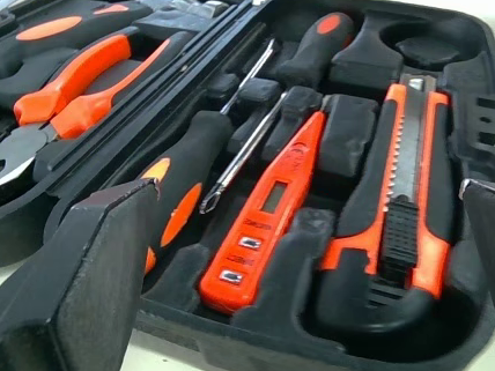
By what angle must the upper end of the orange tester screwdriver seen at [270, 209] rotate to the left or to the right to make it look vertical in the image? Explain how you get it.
Ends: upper [323, 111]; lower [215, 309]
Result: turn it 29° to the left
